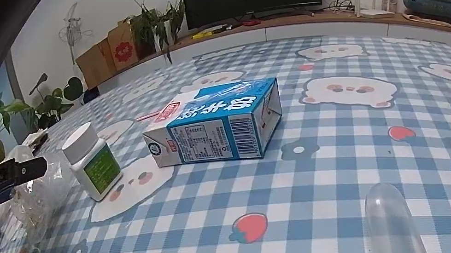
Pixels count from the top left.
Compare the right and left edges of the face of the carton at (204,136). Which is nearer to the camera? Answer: The right edge
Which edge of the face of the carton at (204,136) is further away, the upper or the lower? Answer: The lower edge
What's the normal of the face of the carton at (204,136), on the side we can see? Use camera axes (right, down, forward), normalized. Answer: (-0.38, 0.51, -0.77)
